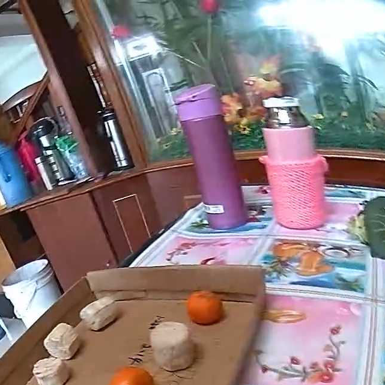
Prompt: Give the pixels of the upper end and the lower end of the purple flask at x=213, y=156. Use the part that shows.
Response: x=192, y=86 and x=230, y=228

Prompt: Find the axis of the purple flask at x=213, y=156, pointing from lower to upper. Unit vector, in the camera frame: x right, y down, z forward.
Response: (-0.22, -0.95, -0.21)

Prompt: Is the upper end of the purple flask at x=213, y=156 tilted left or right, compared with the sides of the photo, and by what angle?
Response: left by 15°

